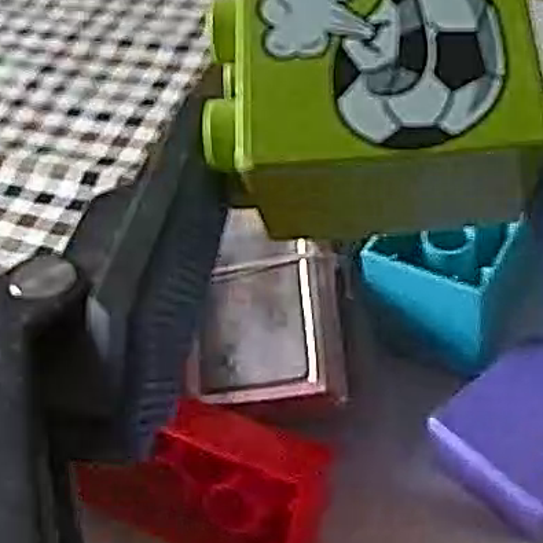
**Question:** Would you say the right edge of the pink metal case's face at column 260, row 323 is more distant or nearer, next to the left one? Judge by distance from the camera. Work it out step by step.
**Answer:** Normal (right, down, forward): [-0.34, -0.32, -0.88]
Result: nearer

